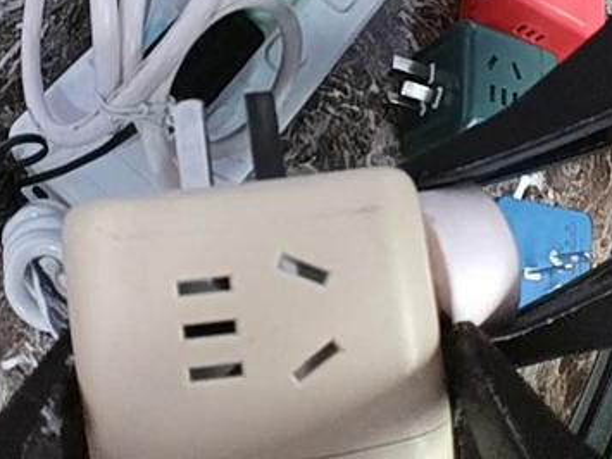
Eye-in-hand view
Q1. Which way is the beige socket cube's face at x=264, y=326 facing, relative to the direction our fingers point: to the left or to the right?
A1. right

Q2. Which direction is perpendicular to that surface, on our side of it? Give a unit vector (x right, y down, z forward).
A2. (0.16, -0.02, -0.99)

